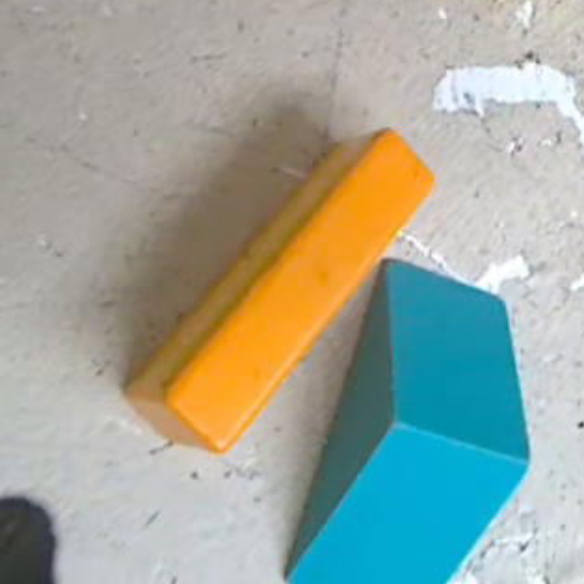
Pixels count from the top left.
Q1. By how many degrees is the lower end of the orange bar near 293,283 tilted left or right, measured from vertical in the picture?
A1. 39 degrees left

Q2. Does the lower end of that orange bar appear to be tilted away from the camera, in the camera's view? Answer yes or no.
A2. no

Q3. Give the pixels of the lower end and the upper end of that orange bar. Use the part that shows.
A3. 165,438 and 407,143

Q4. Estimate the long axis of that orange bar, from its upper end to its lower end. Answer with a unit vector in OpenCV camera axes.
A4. x=-0.64, y=0.74, z=-0.23

